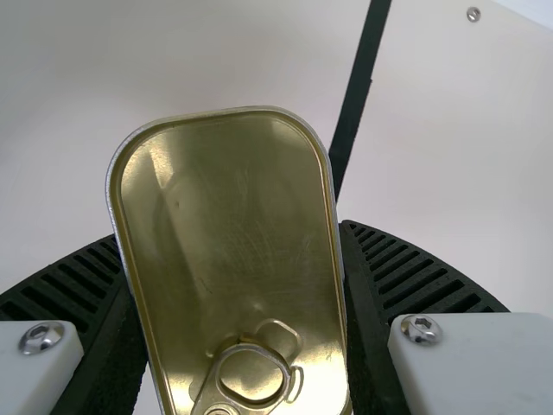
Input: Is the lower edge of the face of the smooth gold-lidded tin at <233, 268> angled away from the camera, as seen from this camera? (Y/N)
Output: Y
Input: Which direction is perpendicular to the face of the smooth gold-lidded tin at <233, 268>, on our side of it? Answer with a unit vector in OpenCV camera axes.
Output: (0.11, 0.09, -0.99)
